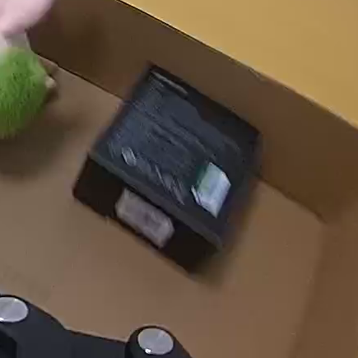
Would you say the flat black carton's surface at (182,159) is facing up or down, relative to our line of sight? up
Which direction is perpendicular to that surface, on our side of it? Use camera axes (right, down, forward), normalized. [0.39, -0.54, -0.74]
